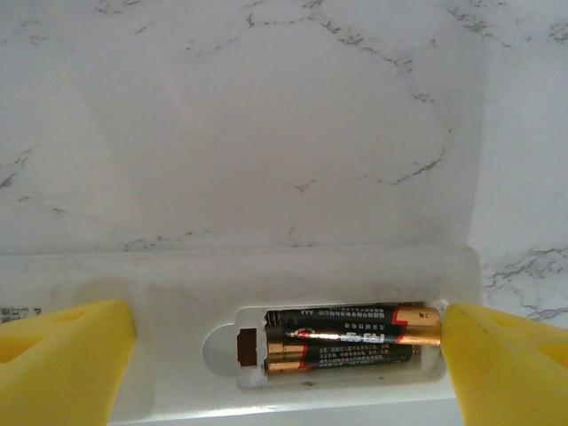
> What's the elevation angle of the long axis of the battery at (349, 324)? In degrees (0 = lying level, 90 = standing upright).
8°
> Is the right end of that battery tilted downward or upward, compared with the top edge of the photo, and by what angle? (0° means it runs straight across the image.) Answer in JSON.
{"direction": "none", "degrees": 0}
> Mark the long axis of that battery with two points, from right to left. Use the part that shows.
(440, 324) and (264, 324)
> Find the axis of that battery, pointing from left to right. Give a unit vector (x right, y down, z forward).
(1.00, -0.01, -0.02)
